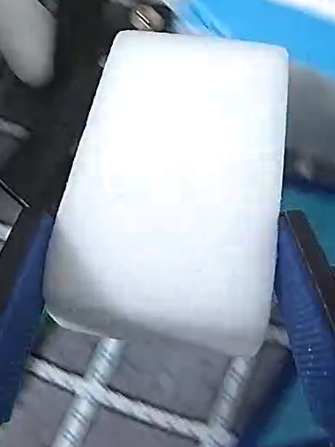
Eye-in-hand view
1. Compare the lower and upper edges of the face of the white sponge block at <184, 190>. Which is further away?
The upper edge.
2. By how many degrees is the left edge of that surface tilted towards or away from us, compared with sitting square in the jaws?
Away from us by 2 degrees.
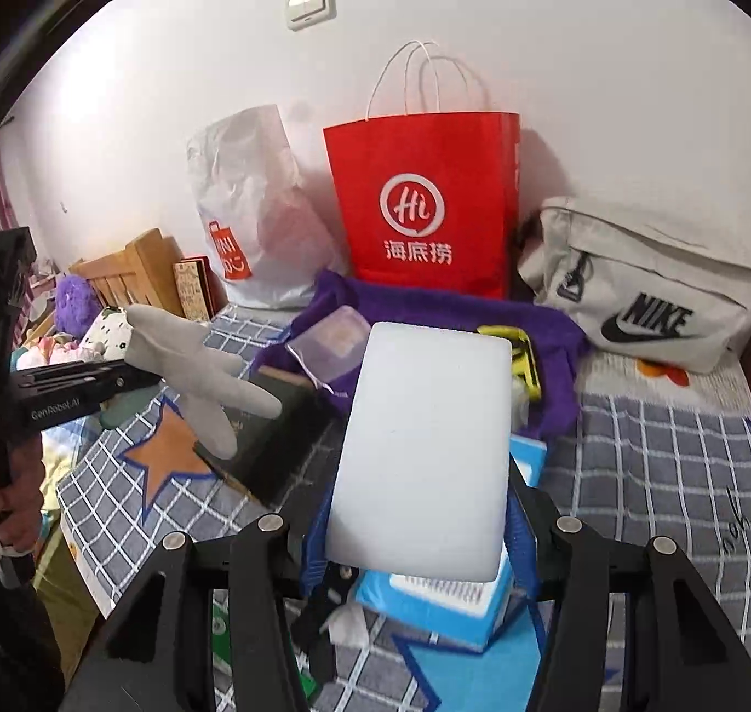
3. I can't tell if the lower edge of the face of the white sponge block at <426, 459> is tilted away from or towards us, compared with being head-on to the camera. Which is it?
Towards us.
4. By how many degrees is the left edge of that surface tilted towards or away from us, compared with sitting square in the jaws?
0 degrees.
